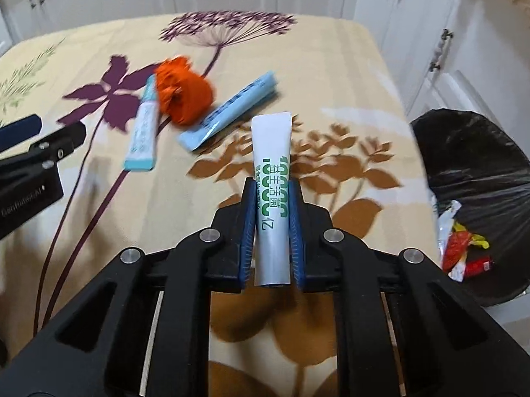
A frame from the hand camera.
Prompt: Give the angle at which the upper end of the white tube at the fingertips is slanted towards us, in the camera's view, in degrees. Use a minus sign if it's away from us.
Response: -29

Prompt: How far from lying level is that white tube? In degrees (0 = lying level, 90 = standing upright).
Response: 0 degrees.

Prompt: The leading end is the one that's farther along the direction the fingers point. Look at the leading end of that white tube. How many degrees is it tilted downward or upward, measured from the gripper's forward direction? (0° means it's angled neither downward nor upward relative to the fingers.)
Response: Up by 32 degrees.

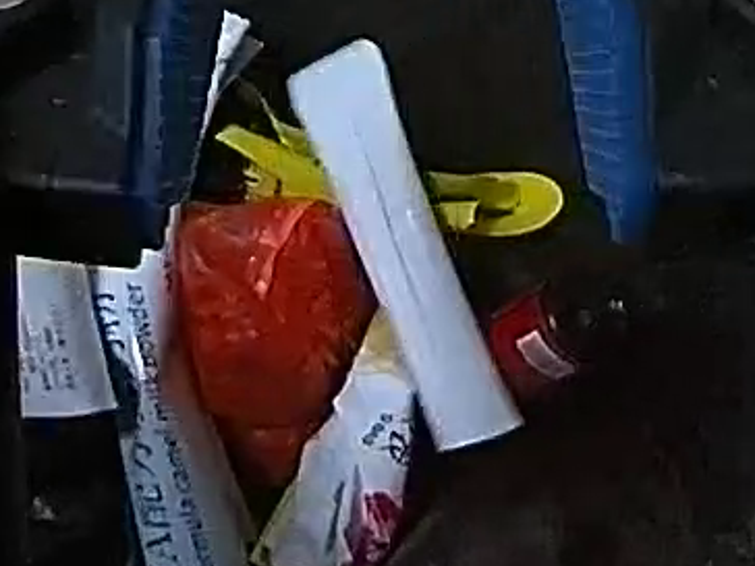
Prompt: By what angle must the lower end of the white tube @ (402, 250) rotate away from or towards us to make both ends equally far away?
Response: Turn it away from us by 3 degrees.

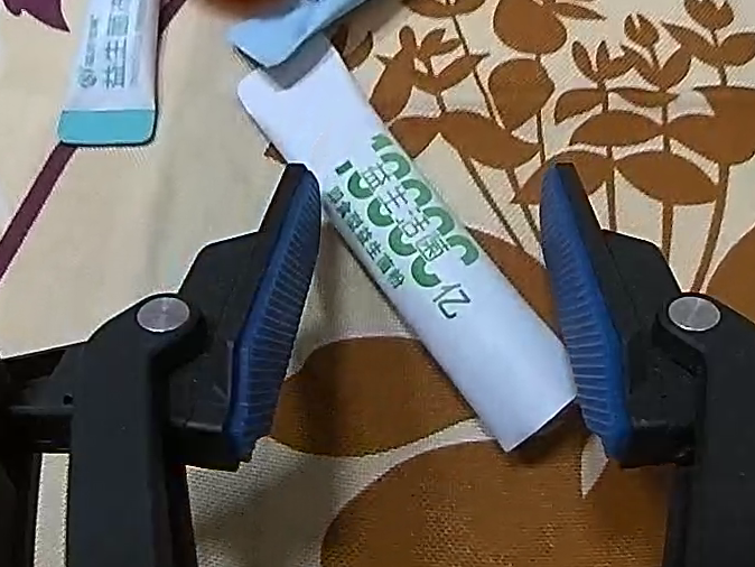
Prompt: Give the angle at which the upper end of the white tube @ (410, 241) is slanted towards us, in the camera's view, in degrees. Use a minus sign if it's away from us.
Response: -25

